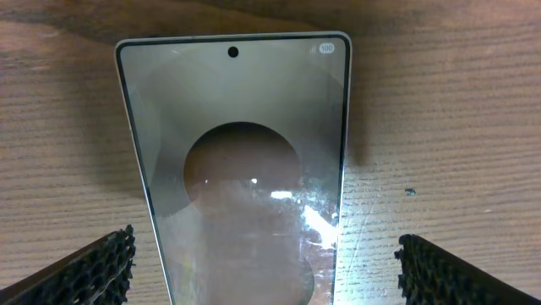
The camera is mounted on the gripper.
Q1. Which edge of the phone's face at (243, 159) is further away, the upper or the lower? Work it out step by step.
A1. Normal (right, down, forward): x=0.06, y=0.35, z=-0.94
Result: lower

